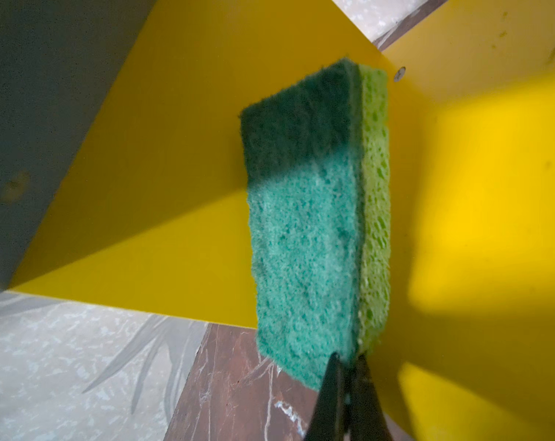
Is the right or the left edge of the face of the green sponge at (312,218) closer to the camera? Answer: right
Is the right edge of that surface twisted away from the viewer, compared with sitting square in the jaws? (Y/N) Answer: N
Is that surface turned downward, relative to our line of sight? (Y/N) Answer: Y
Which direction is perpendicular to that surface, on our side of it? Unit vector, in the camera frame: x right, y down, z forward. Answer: (-0.83, 0.11, -0.54)
